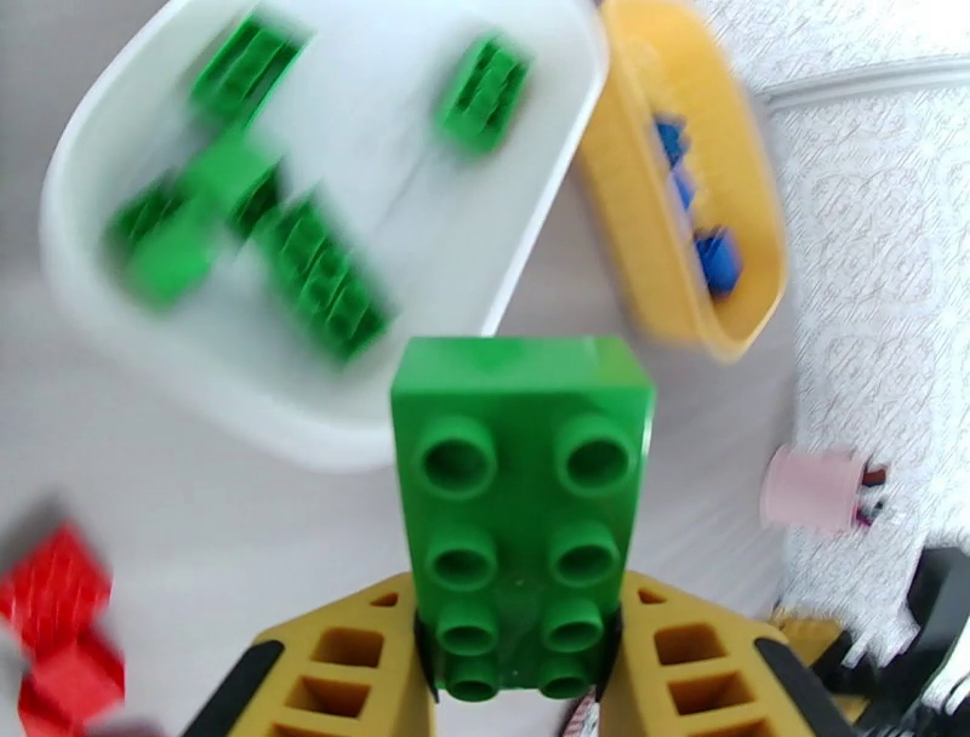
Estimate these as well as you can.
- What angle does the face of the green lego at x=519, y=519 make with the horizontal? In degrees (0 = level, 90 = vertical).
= 39 deg.
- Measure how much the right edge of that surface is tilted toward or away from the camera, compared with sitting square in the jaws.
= 2 deg away from the camera.
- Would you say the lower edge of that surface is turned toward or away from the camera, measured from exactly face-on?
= Away from the camera.
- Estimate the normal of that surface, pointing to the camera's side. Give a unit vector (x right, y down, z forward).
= [0.01, 0.30, -0.95]
